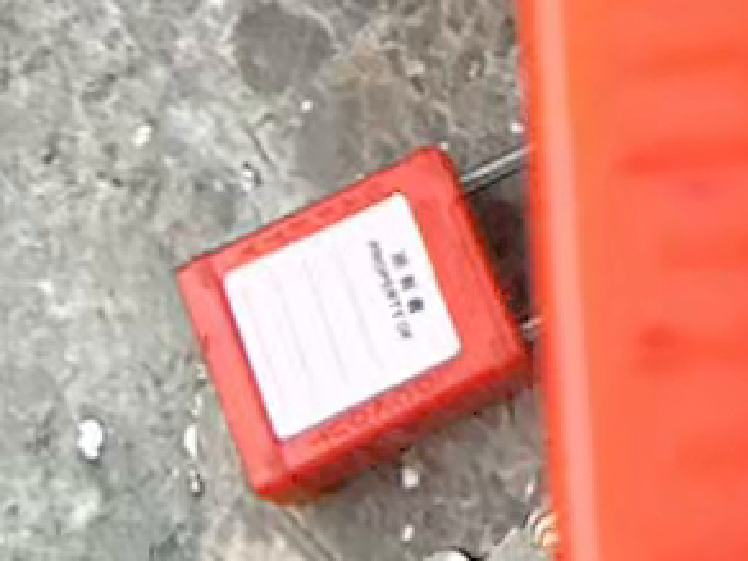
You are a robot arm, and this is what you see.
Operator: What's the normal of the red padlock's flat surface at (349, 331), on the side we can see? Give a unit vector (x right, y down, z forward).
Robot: [-0.23, -0.18, -0.96]
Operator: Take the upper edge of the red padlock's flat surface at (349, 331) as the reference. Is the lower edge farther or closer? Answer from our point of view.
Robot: Closer
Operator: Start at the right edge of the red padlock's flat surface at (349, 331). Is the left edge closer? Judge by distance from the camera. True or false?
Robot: False
